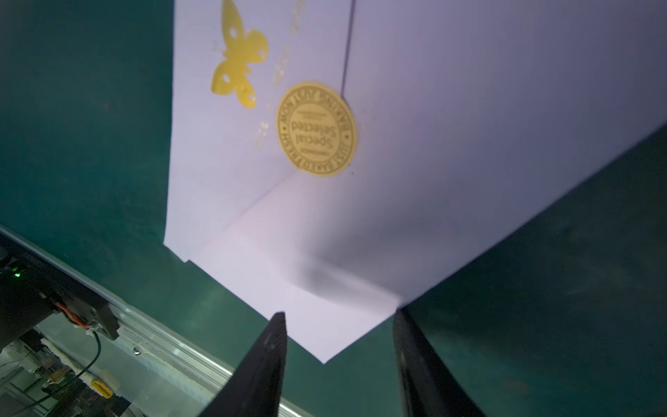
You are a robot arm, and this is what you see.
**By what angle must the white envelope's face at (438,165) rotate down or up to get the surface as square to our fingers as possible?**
Turn it up by 4°

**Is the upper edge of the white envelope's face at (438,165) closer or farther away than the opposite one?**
Closer

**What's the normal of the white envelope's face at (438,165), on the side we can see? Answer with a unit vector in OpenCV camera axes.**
[-0.35, 0.52, -0.78]

